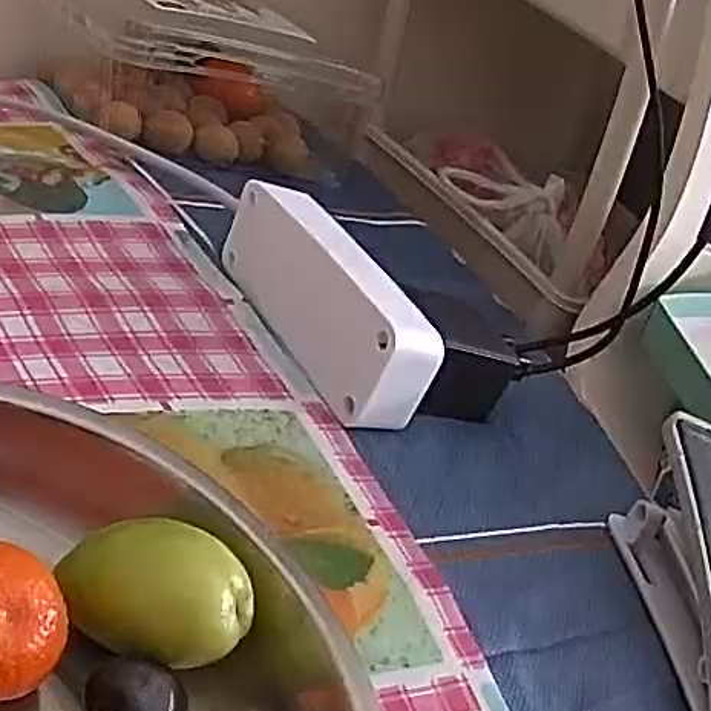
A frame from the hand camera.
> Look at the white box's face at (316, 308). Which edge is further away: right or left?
left
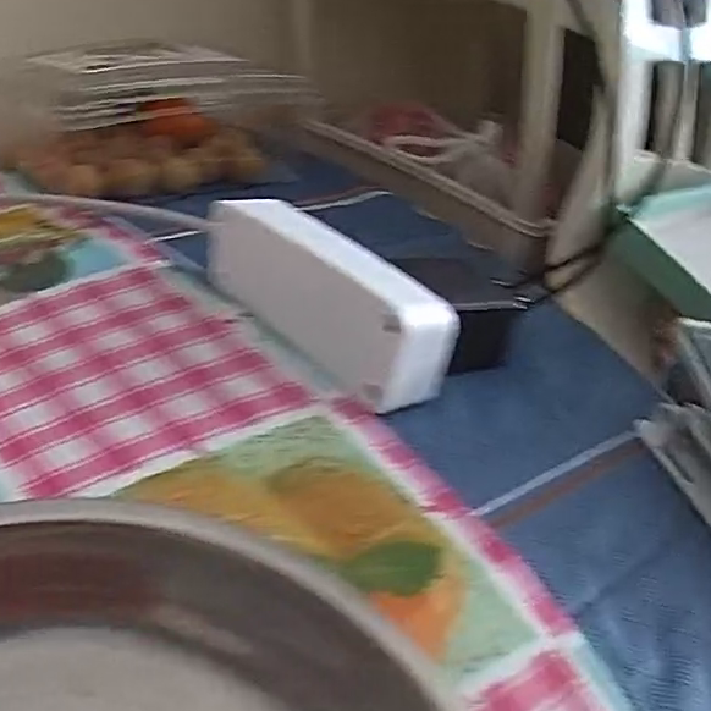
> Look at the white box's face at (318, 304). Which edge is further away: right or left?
left
